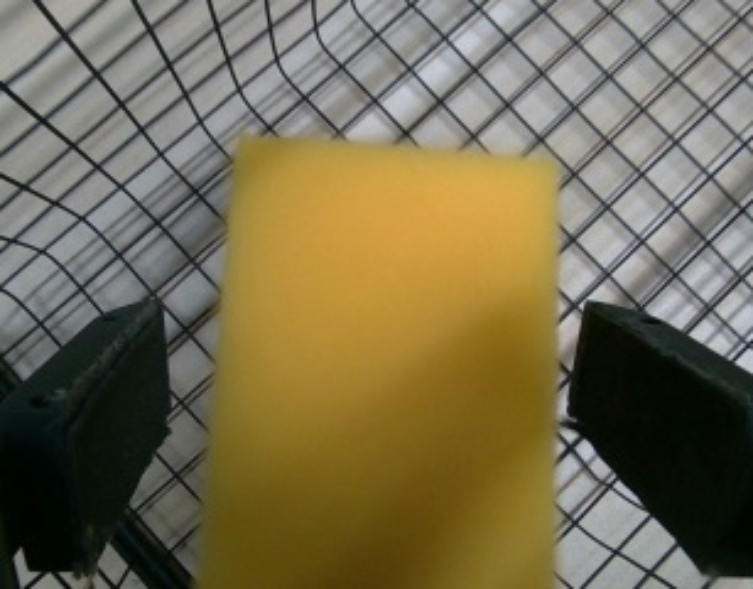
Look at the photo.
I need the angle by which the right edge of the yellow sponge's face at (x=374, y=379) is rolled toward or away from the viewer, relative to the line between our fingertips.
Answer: away from the viewer by 2°
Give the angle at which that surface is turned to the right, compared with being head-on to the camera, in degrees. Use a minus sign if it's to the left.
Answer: 7
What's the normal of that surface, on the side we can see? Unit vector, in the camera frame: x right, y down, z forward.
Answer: x=0.13, y=-0.11, z=-0.99
